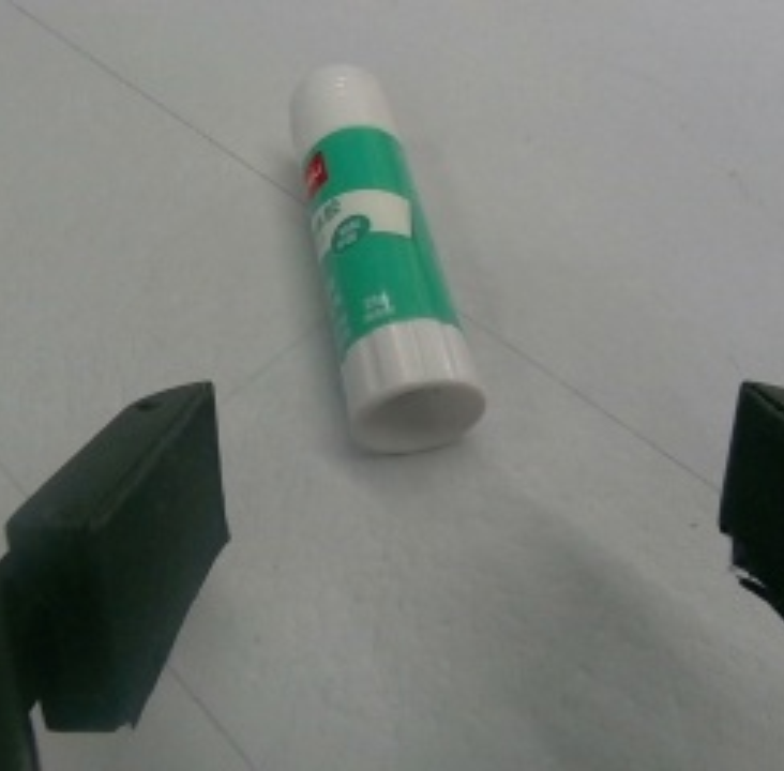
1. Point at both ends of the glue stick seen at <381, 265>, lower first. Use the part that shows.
<431, 447> and <326, 67>
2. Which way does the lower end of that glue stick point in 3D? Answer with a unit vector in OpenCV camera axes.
x=0.21, y=0.83, z=-0.51
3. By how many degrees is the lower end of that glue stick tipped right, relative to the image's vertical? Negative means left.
16
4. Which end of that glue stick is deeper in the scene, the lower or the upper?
The upper end
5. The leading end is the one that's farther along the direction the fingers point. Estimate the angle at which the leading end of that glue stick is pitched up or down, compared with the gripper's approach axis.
Up by 41°
